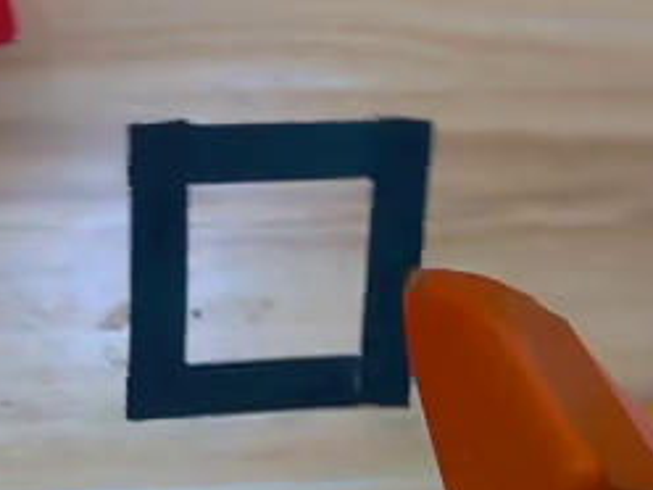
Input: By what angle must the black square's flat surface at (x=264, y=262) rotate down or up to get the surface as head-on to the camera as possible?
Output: Turn it up by 14°
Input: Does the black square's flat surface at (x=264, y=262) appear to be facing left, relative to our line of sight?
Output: Nope
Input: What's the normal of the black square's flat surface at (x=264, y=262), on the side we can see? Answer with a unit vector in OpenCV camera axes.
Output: x=0.32, y=0.22, z=-0.92
